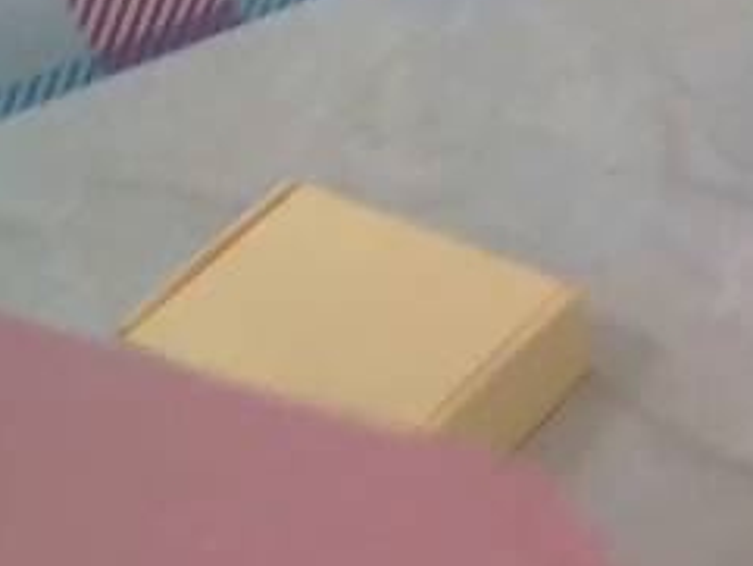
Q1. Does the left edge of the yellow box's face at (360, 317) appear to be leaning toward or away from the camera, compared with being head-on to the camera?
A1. away from the camera

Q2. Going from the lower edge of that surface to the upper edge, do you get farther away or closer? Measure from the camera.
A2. farther away

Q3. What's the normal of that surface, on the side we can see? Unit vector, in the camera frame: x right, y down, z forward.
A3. x=-0.28, y=-0.74, z=-0.61

